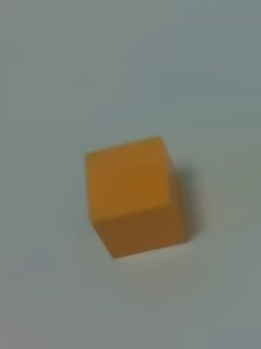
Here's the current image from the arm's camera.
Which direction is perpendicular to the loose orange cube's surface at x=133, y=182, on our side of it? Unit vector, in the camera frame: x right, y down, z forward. (-0.25, -0.55, -0.80)
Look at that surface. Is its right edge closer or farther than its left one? Closer.
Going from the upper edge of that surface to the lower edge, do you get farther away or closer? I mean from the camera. Closer.
